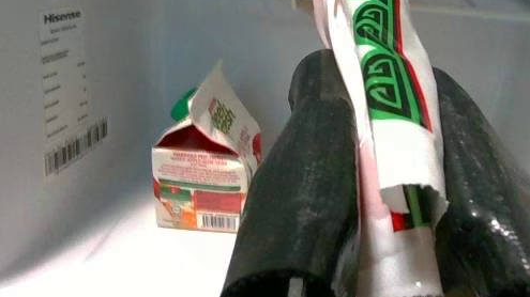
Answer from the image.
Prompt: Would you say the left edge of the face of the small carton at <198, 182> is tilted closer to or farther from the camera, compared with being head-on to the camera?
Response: farther

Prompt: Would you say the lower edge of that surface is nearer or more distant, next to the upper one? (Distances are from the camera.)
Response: more distant

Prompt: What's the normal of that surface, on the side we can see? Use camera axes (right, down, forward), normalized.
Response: x=-0.15, y=0.49, z=-0.86

